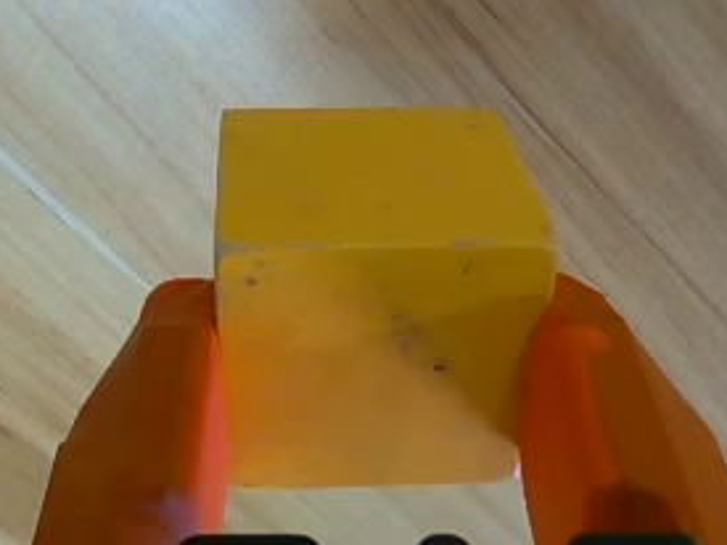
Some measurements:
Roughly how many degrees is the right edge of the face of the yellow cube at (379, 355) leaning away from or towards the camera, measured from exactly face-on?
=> away from the camera by 4 deg
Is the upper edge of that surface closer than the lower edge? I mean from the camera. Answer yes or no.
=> yes
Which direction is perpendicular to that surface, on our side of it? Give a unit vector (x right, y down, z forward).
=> [0.04, 0.59, -0.81]
